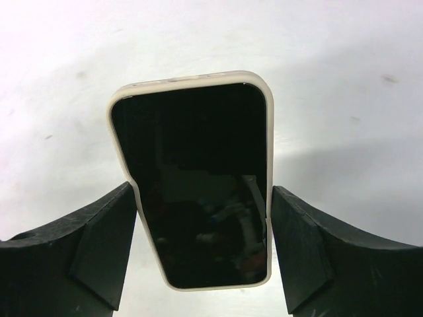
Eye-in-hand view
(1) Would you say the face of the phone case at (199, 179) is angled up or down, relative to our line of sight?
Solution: Down
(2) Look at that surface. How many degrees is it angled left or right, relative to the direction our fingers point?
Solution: Right by 1°
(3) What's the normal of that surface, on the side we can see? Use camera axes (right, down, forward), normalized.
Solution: x=0.02, y=0.51, z=-0.86
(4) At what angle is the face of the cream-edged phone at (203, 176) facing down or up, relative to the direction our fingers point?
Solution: Up by 19°
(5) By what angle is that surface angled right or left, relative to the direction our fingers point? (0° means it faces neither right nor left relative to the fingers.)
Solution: Right by 1°
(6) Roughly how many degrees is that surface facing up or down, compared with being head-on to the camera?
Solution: Down by 35°
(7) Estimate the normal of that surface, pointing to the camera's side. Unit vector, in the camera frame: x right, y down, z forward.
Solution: x=0.02, y=0.51, z=-0.86
